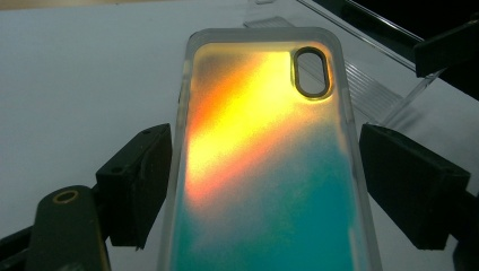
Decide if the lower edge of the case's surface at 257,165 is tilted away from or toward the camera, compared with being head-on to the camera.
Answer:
Toward.
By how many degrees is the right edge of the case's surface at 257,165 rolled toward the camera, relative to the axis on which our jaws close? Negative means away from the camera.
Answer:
1
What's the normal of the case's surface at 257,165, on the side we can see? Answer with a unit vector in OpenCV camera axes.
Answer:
[-0.02, -0.43, -0.90]
